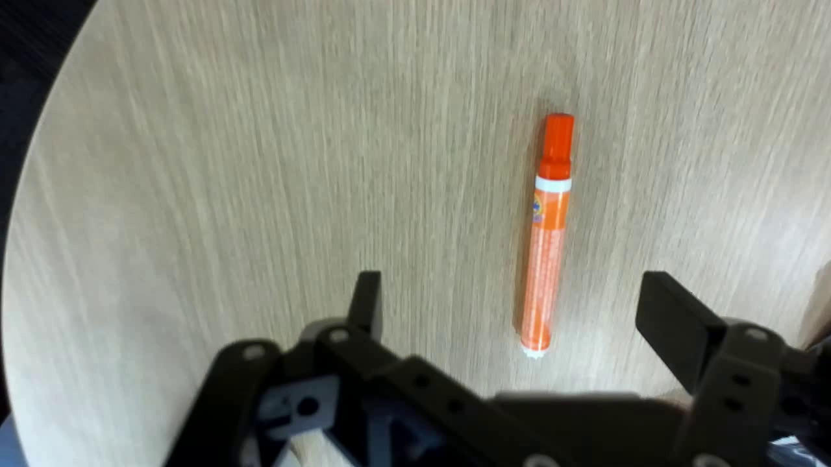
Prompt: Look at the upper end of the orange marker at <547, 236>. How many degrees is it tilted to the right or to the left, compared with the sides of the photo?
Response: 6 degrees right

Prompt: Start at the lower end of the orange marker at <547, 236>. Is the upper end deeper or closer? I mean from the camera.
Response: Closer

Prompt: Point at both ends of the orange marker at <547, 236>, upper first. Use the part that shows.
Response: <560, 113> and <534, 357>

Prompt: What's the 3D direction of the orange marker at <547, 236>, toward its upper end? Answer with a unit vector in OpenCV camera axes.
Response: [-0.02, -0.92, -0.40]

